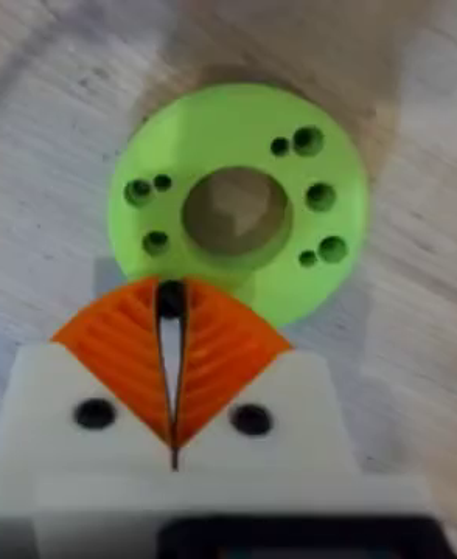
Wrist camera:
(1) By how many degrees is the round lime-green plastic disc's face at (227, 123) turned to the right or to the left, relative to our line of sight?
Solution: to the right by 4 degrees
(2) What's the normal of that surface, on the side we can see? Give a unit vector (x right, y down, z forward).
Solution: x=0.07, y=0.37, z=-0.93
